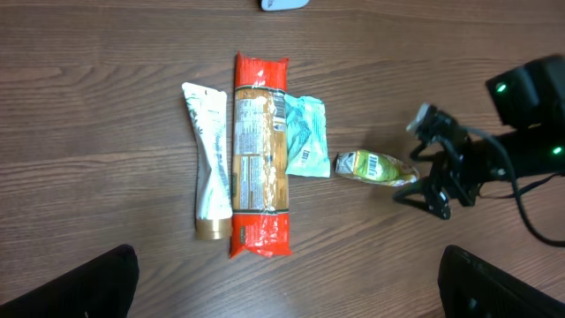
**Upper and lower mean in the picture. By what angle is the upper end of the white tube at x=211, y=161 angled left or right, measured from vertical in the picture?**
Left by 4 degrees.

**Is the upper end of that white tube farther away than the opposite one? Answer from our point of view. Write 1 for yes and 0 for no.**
1

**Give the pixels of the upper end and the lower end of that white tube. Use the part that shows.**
x=205, y=82 and x=217, y=238

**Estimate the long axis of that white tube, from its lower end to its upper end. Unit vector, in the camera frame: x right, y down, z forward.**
[-0.10, -0.99, 0.12]

